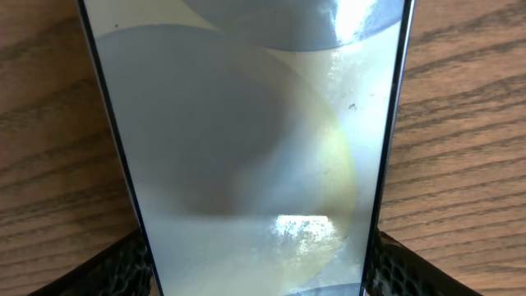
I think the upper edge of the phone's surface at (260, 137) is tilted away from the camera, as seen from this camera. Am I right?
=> no
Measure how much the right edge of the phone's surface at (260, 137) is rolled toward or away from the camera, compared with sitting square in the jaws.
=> away by 1 deg
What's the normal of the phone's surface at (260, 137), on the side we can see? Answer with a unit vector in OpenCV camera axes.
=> (0.01, 0.36, -0.93)
